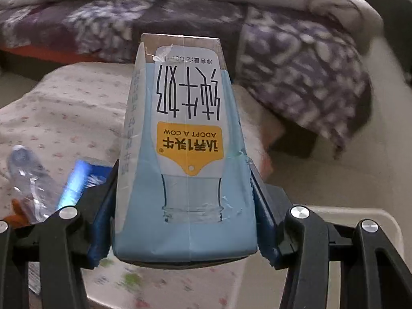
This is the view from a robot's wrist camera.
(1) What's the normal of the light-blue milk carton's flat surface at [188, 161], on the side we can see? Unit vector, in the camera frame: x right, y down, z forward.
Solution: [0.18, -0.42, -0.89]
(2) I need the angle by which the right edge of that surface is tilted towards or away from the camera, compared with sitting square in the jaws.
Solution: 6 degrees away
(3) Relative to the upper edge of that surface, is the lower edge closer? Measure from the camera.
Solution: yep
